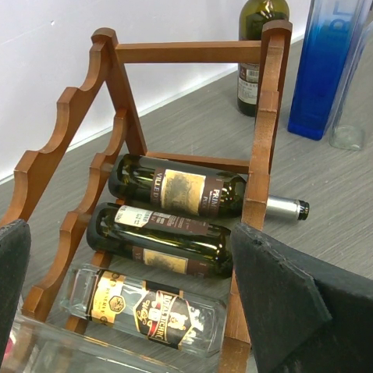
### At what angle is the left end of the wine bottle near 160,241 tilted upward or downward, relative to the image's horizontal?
Up by 15 degrees.

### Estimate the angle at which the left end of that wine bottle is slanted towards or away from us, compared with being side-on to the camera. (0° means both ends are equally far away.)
Away by 8 degrees.

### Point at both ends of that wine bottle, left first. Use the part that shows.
88,222 and 234,260

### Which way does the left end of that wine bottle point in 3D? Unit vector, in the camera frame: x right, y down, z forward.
x=-0.97, y=-0.21, z=0.09

